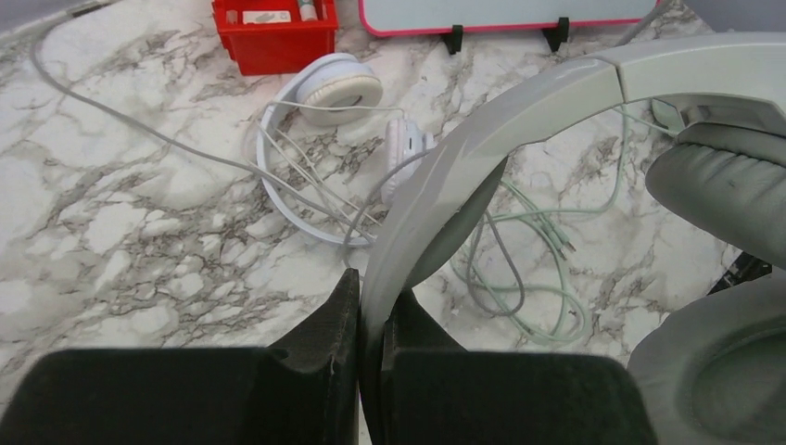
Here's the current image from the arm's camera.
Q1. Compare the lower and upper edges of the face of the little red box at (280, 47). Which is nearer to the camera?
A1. Upper

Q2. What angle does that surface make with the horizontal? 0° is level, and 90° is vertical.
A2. 88 degrees

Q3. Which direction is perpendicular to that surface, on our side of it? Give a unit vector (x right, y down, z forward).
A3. x=0.20, y=0.94, z=-0.27

